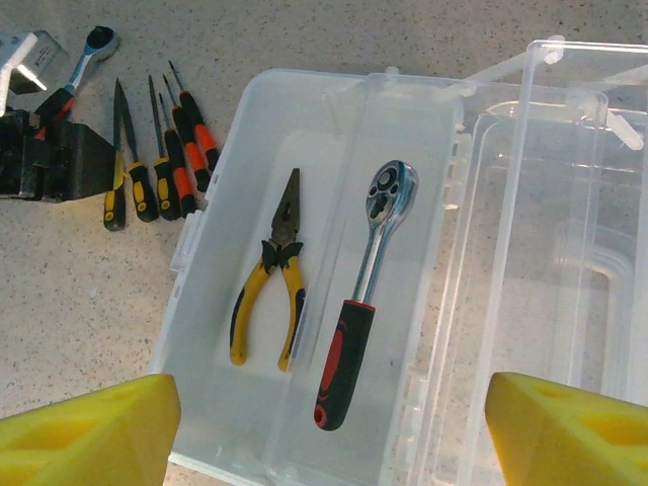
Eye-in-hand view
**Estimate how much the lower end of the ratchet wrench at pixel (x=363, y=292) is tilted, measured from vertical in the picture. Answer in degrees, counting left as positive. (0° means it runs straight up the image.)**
16

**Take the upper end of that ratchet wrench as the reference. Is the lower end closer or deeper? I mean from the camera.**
closer

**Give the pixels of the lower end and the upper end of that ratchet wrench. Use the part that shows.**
(x=323, y=429) and (x=400, y=161)

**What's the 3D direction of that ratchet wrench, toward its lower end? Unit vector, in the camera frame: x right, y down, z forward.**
[-0.29, 0.93, -0.23]

